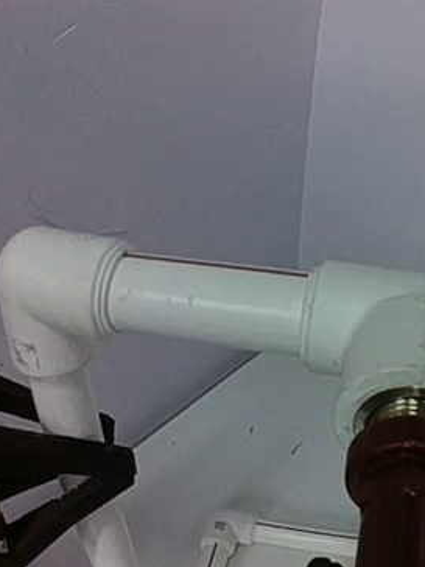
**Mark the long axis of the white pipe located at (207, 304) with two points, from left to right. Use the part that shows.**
(109, 291) and (304, 317)

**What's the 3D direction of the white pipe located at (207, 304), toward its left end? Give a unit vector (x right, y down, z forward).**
x=-0.94, y=-0.12, z=0.33

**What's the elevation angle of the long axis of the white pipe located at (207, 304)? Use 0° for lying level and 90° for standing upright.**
2°

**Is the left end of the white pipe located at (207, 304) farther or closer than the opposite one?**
farther

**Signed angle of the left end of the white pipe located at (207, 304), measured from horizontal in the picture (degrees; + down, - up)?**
-8

